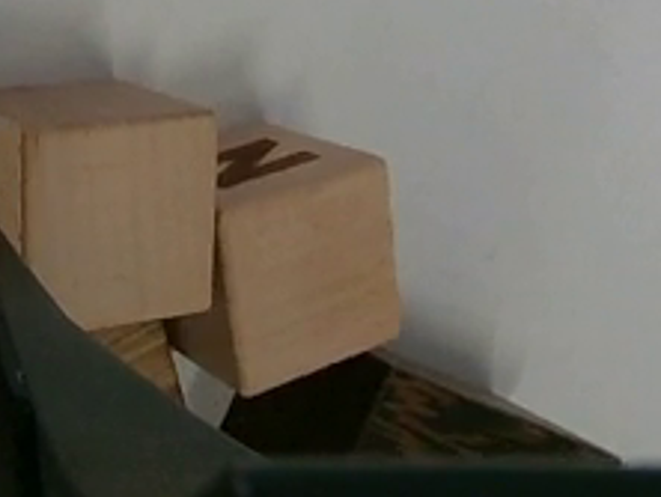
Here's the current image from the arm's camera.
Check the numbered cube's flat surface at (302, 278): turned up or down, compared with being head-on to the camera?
Down.

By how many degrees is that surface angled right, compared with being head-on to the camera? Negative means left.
39

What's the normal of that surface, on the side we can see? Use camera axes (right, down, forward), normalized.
[0.61, 0.27, -0.74]

